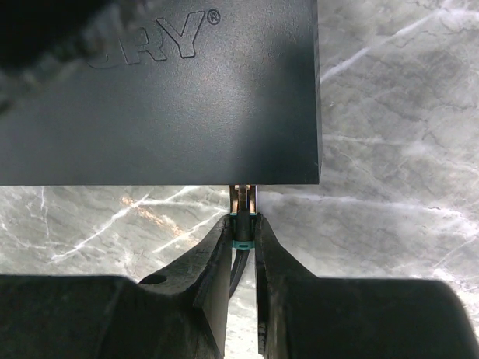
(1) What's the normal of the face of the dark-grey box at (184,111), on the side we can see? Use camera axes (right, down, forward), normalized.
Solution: x=-0.20, y=0.42, z=-0.88
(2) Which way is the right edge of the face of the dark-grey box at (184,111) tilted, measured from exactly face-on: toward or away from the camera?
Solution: Toward
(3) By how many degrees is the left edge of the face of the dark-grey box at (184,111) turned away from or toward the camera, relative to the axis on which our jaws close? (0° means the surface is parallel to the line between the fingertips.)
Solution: Away by 8°
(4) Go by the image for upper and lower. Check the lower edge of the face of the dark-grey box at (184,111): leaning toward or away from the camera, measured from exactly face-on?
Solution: Away
